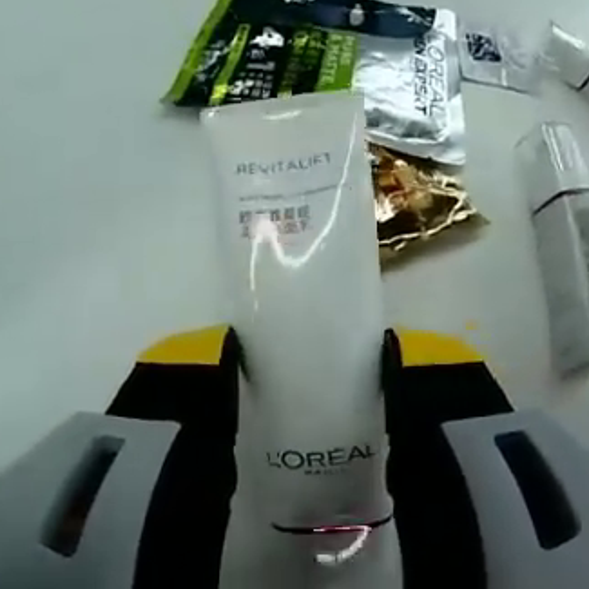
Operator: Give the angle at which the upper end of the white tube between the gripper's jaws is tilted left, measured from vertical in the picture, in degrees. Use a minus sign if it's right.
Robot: 6
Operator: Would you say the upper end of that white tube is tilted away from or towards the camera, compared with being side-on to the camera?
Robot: Towards the camera.
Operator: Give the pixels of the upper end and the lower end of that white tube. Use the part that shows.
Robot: (286, 97) and (329, 528)
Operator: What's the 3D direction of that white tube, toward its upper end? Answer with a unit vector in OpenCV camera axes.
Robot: x=-0.10, y=-0.98, z=-0.16
